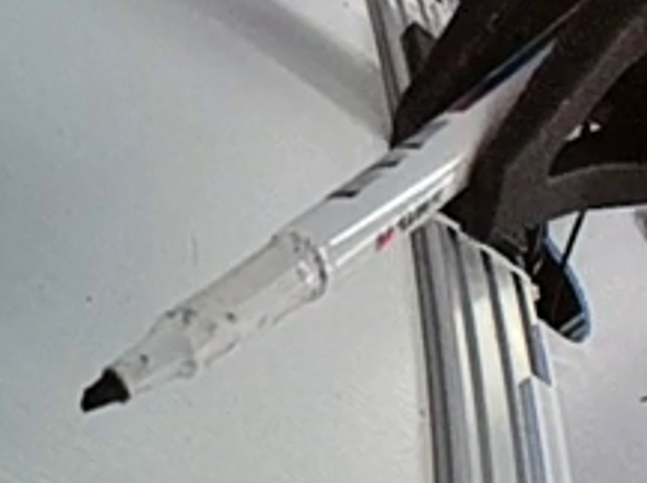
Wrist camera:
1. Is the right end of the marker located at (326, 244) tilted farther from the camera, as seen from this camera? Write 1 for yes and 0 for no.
1
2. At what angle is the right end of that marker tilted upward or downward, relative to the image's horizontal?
Upward by 37°.
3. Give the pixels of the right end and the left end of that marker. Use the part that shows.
(556, 56) and (83, 412)
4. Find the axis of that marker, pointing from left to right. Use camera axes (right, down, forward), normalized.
[0.66, -0.46, 0.59]
